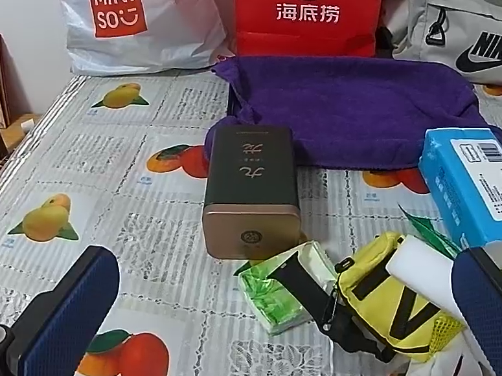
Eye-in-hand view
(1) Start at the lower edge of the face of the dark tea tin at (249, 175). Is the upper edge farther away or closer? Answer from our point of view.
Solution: Farther away
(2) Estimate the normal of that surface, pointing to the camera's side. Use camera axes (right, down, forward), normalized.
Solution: x=-0.01, y=-0.70, z=-0.71
